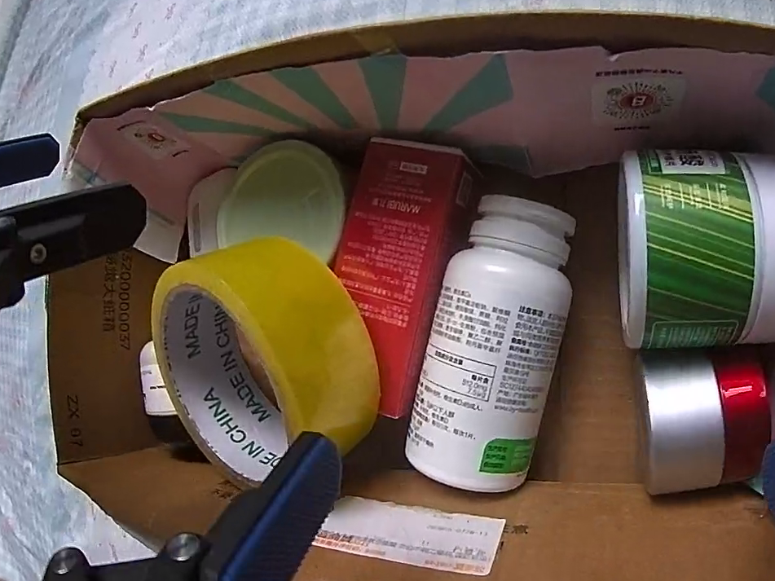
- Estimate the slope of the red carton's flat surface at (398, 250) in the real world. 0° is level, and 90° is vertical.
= 3 deg
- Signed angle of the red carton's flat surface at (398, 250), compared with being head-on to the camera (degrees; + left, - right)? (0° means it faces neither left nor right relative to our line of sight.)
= 22
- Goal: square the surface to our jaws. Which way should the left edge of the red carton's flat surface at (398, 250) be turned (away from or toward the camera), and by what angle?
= turn it toward the camera by 5 deg
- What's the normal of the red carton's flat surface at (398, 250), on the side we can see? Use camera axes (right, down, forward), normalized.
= [-0.39, -0.03, -0.92]
